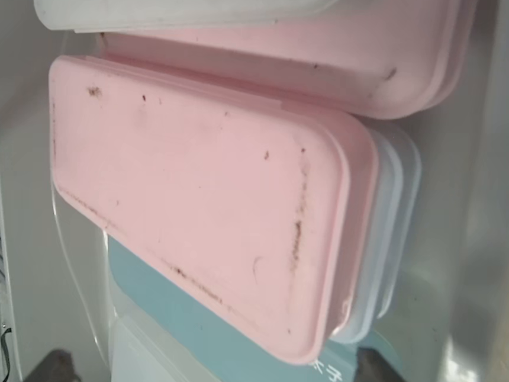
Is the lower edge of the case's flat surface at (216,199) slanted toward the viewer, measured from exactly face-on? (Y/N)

N

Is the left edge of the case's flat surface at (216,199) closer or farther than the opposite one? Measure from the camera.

Farther

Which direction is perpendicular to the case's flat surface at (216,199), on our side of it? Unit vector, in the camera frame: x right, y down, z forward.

x=-0.61, y=0.23, z=-0.76

